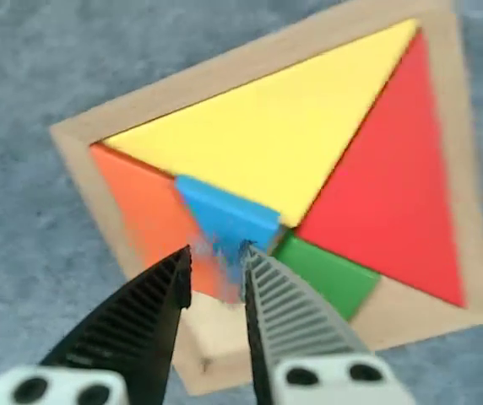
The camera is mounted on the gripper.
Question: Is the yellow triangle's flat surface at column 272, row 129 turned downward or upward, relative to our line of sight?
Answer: down

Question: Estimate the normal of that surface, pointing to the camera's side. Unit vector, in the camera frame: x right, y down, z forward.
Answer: x=0.04, y=0.39, z=-0.92

